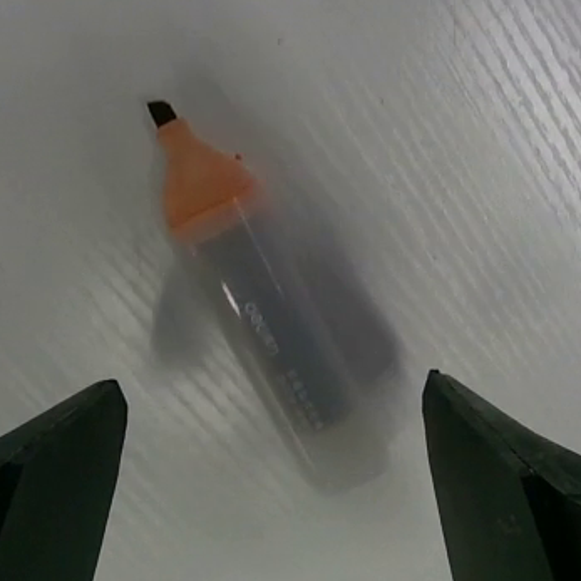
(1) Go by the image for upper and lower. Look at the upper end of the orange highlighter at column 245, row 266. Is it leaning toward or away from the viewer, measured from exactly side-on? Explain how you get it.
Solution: Ends: upper column 156, row 99; lower column 330, row 426
Axis, lower to upper (right, down, forward): x=-0.43, y=-0.84, z=-0.32
Result: Toward the viewer.
